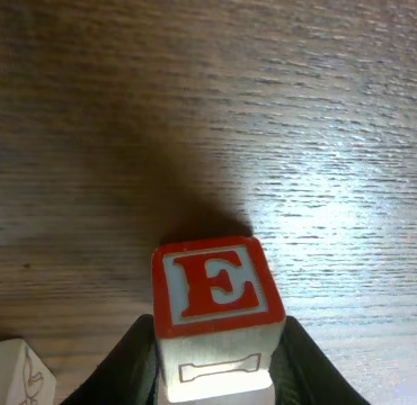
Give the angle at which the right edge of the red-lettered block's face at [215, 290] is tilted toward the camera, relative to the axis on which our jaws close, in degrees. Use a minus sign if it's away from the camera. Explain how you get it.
Normal (right, down, forward): (0.03, -0.70, -0.71)
Line between the fingertips: (1.00, 0.01, -0.02)
Result: -3
